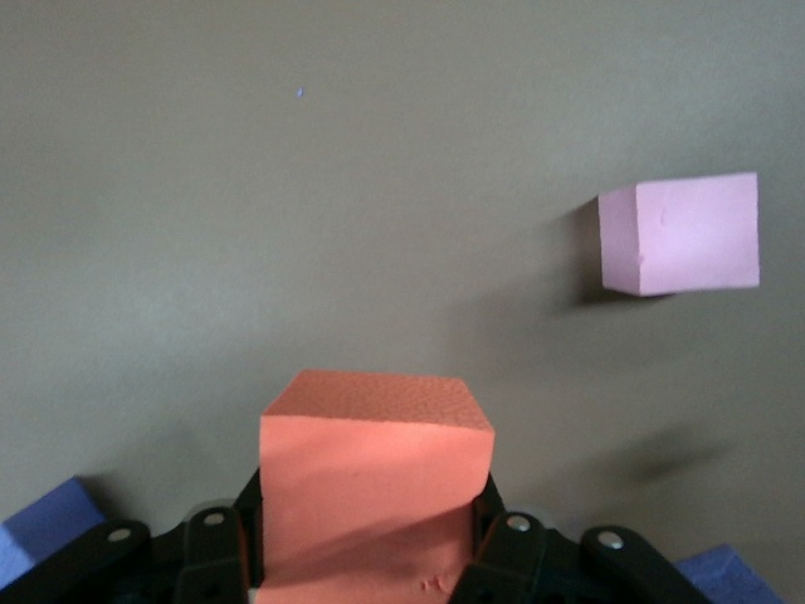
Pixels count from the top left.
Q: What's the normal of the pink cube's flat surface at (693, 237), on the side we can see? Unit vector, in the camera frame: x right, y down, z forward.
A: x=-0.05, y=0.12, z=-0.99
